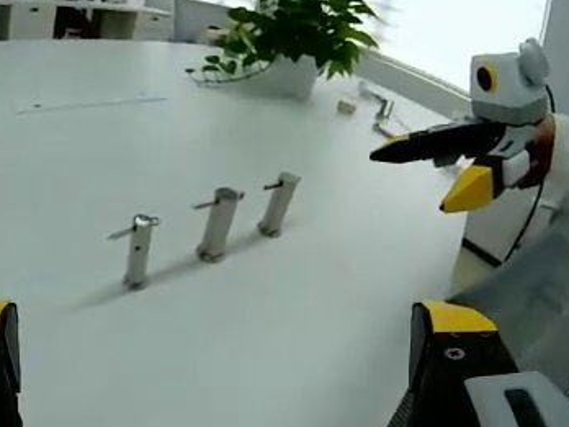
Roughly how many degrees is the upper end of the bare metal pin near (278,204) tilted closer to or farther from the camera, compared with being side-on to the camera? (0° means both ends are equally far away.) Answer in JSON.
{"direction": "closer", "degrees": 26}
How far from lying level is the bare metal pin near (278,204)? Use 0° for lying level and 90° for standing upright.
87 degrees
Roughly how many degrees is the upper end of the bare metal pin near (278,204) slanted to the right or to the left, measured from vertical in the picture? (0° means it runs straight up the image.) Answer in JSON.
{"direction": "right", "degrees": 20}
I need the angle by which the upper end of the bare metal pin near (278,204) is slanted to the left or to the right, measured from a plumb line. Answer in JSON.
{"direction": "none", "degrees": 0}
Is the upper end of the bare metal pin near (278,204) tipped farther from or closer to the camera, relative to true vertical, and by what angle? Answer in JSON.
{"direction": "farther", "degrees": 3}
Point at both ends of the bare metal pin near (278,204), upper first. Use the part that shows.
(289,173) and (266,236)
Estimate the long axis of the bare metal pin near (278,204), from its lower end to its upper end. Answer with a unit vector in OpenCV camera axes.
x=0.32, y=-0.83, z=-0.46
